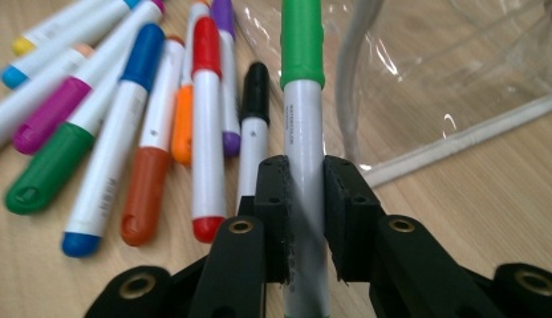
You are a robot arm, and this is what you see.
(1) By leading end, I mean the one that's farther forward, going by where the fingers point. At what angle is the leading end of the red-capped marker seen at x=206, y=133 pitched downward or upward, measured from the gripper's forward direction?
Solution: 50 degrees up.
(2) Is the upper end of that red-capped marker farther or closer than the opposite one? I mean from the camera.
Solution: Farther.
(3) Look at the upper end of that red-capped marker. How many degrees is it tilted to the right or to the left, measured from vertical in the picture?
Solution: 1 degree left.
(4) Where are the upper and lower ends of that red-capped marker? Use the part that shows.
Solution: x=205, y=17 and x=208, y=242
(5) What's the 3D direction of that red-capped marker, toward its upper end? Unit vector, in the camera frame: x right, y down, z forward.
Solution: [-0.10, -0.92, 0.37]
